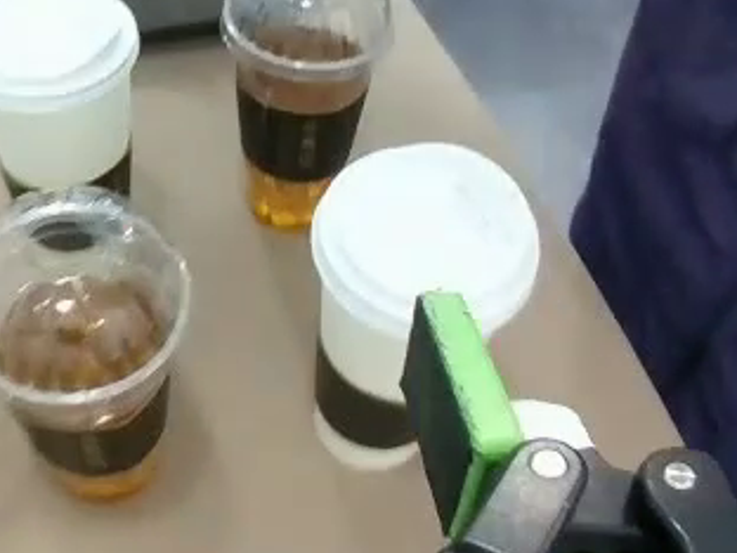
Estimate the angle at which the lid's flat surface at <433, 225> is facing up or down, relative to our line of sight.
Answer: 38 degrees up
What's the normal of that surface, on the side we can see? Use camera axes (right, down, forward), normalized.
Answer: [0.06, -0.56, -0.83]
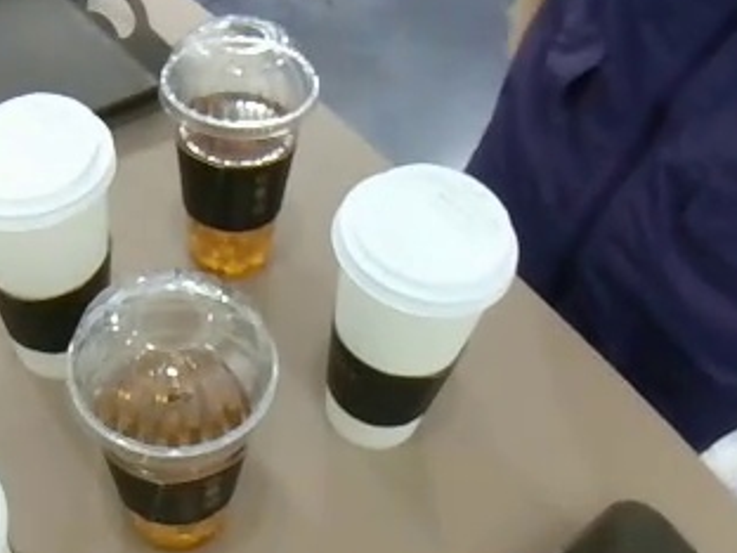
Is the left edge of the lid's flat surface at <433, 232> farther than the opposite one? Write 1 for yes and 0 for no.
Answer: 0
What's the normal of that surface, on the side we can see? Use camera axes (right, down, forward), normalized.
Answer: [0.11, -0.60, -0.79]
